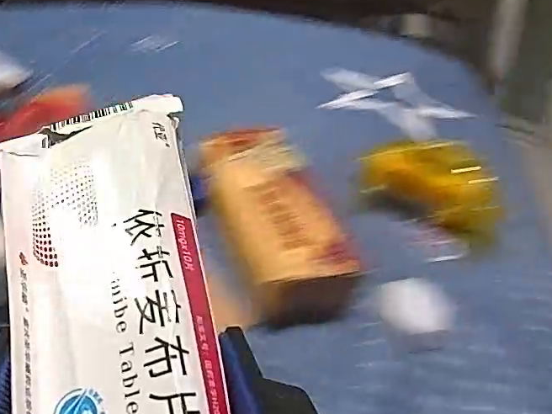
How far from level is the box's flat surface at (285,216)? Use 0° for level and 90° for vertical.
1°
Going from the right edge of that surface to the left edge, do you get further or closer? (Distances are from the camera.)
closer
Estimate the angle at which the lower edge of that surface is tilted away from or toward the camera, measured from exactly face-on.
54° toward the camera
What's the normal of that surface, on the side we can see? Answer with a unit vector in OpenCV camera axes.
(0.12, -0.81, -0.57)
